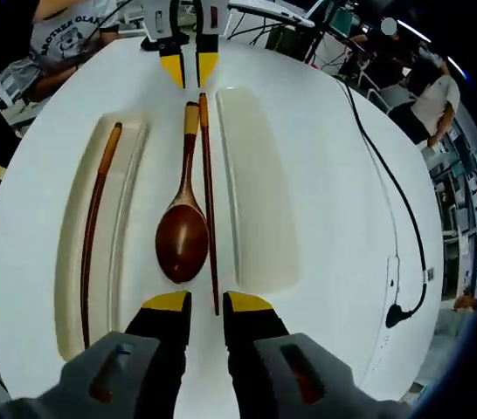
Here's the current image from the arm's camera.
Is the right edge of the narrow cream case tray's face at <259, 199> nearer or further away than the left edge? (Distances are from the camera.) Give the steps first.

Normal (right, down, forward): x=0.26, y=-0.31, z=-0.91
Result: Further away

